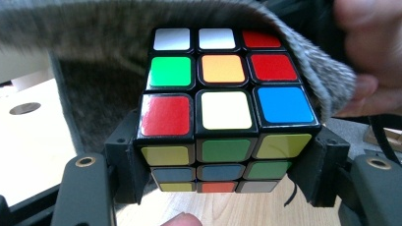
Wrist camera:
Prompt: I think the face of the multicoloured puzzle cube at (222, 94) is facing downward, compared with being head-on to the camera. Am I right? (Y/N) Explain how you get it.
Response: Normal (right, down, forward): x=0.00, y=-0.54, z=-0.84
Result: N

